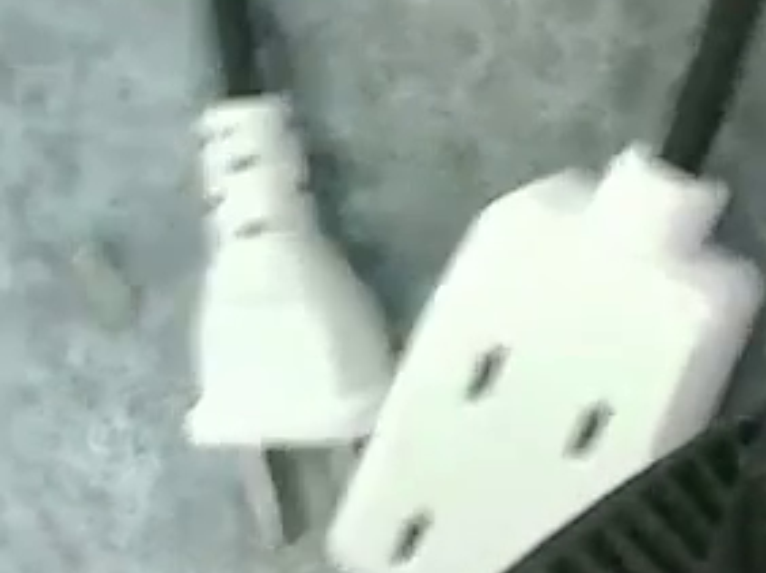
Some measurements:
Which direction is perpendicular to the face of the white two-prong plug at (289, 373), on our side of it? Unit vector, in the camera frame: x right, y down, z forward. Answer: x=-0.49, y=0.15, z=-0.86
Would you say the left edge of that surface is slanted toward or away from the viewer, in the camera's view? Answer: away from the viewer
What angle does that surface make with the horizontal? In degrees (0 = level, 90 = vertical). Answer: 6 degrees
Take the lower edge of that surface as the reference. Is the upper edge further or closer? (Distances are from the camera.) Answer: closer
